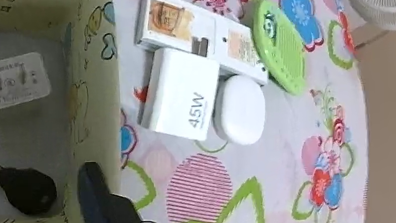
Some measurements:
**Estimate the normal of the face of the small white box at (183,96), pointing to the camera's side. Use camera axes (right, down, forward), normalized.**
(0.45, 0.02, -0.89)

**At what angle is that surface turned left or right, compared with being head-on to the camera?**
24° right.

